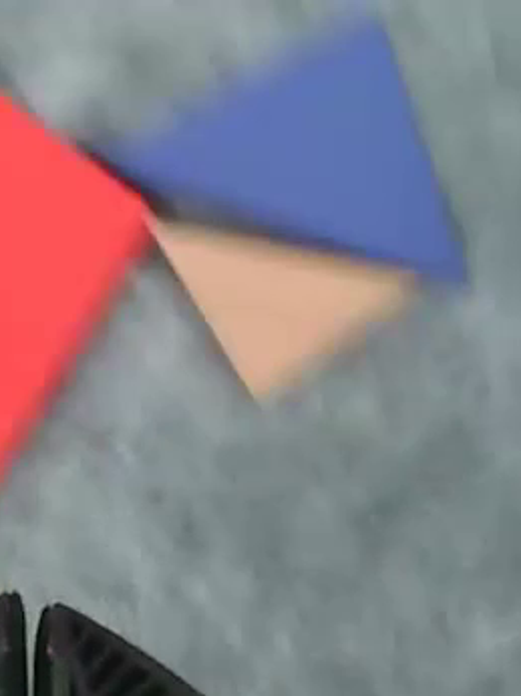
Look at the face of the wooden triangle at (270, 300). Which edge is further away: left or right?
the right edge
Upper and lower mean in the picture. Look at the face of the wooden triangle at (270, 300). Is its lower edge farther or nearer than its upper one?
farther
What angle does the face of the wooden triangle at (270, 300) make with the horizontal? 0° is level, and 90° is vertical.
1°
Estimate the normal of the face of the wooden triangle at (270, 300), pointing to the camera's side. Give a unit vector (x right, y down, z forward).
x=0.31, y=0.19, z=-0.93
